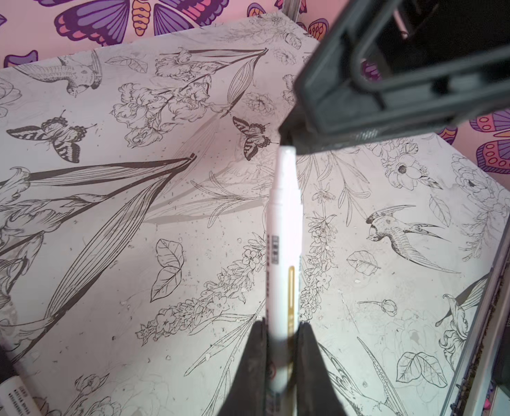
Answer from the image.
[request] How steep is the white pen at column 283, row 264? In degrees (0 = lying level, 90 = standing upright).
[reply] 31°
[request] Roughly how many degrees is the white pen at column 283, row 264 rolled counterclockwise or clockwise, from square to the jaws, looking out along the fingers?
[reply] clockwise by 1°
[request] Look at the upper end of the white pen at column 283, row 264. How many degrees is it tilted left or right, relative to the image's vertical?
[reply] right by 1°
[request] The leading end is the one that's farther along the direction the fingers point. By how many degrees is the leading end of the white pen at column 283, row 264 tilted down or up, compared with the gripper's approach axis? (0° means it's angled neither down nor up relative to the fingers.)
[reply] up by 63°
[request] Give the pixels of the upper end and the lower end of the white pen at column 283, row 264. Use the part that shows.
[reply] column 286, row 145 and column 280, row 415
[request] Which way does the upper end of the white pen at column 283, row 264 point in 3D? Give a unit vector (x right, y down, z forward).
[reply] (0.02, -1.00, -0.02)
